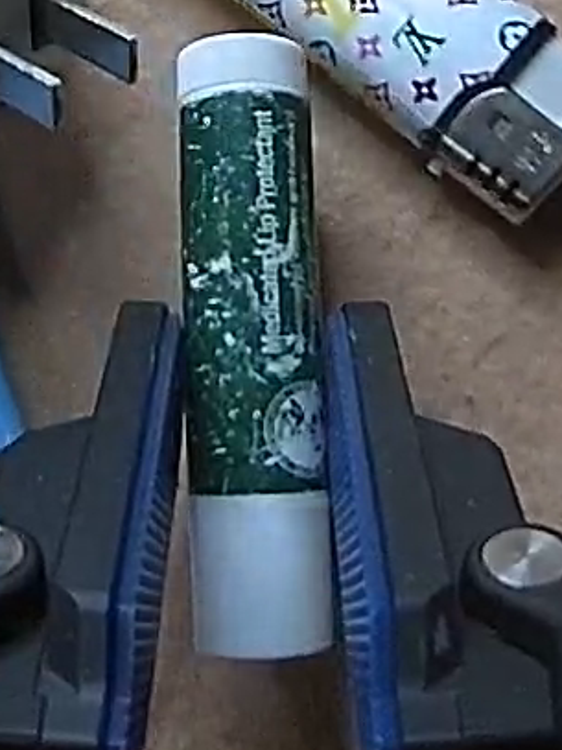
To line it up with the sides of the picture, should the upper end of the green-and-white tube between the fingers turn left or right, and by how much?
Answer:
turn it right by 1 degree
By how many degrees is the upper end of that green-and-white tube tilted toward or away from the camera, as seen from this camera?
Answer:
away from the camera by 6 degrees
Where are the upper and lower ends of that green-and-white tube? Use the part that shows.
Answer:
<245, 33> and <254, 659>
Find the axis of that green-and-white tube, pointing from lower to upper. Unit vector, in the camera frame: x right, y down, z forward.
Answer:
x=-0.02, y=-1.00, z=0.07
